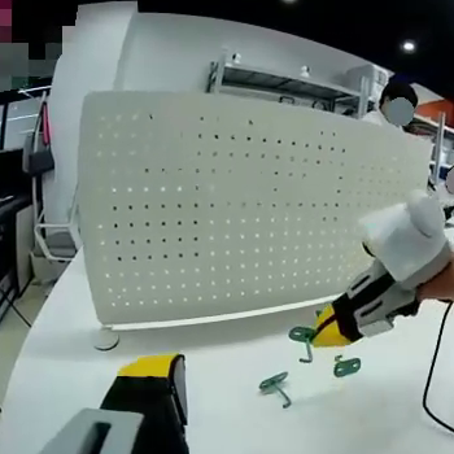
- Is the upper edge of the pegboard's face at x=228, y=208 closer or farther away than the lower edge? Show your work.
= Normal (right, down, forward): (0.21, 0.25, -0.94)
Result: Closer.
